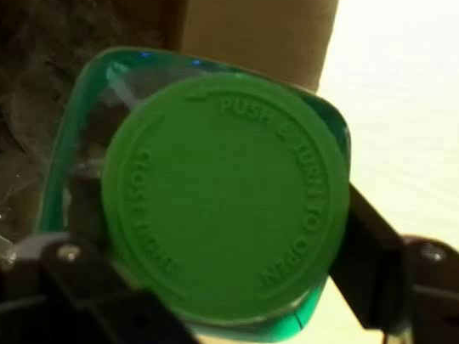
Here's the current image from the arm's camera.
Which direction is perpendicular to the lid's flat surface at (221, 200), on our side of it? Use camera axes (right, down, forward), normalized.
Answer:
x=0.23, y=-0.05, z=-0.97
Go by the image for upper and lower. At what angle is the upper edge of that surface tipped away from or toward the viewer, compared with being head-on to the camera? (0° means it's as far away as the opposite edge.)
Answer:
0°
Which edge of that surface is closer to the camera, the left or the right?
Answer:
Left
